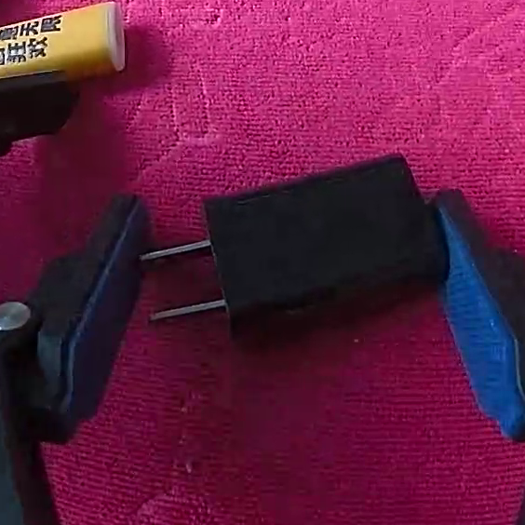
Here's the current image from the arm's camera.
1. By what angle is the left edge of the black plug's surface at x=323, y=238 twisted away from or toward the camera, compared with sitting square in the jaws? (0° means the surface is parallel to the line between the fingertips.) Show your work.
Normal (right, down, forward): x=-0.05, y=-0.30, z=-0.95
Line between the fingertips: x=1.00, y=0.01, z=-0.03
Result: away by 1 degree
